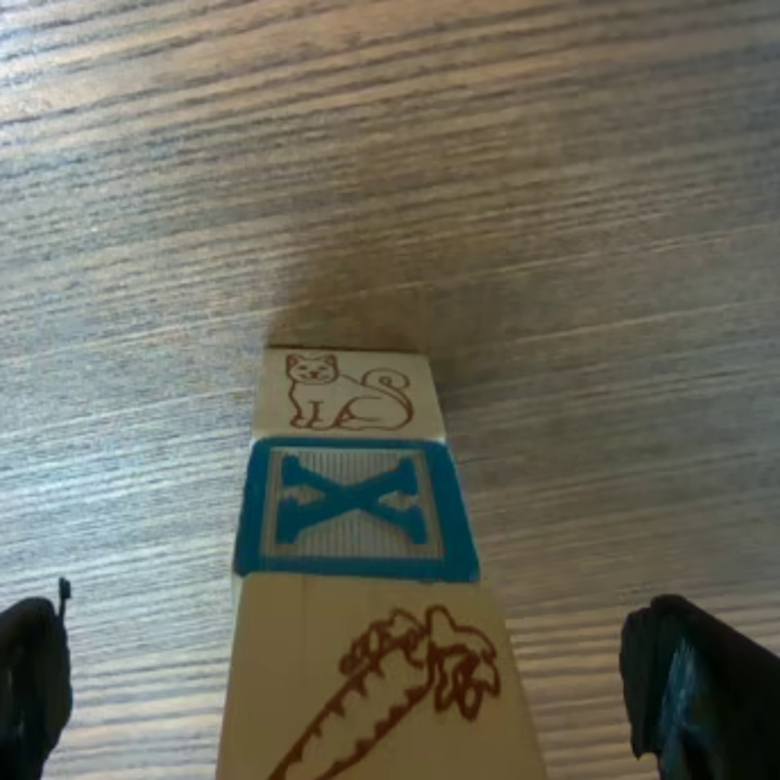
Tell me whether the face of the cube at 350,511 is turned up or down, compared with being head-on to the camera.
Up.
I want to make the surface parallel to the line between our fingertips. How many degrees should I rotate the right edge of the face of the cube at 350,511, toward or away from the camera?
Turn it 3° toward the camera.
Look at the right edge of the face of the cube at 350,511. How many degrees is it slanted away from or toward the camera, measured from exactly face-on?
4° away from the camera.
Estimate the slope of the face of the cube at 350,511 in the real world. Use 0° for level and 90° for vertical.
86°.
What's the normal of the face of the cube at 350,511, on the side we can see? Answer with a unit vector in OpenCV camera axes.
x=0.08, y=-0.83, z=-0.55
